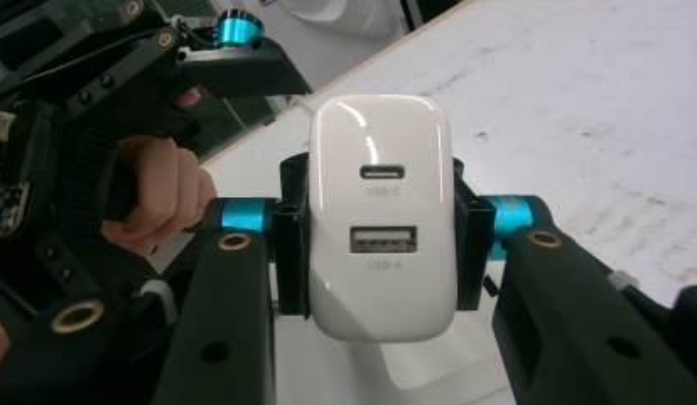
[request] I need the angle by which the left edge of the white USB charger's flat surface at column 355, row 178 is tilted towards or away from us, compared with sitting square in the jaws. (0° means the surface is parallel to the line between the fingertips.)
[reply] 3 degrees away from us
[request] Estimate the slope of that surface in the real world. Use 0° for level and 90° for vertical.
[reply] 50 degrees
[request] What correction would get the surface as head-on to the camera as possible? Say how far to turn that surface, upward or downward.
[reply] turn it 10 degrees downward
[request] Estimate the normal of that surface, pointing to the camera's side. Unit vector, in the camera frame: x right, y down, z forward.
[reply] [-0.01, -0.11, -0.99]
